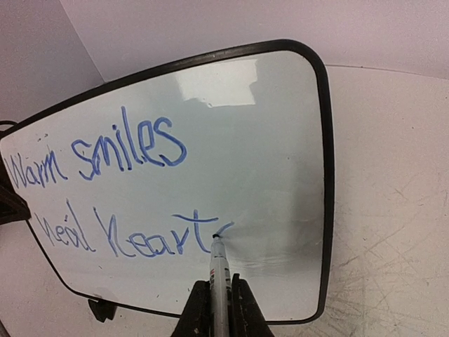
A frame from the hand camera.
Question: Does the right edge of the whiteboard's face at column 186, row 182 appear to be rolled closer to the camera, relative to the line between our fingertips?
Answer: yes

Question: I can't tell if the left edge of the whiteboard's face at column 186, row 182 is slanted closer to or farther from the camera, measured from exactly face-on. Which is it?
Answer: farther

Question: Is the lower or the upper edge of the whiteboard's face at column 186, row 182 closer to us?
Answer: upper

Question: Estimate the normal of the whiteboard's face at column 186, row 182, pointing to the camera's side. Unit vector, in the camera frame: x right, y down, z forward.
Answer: x=-0.21, y=0.36, z=-0.91

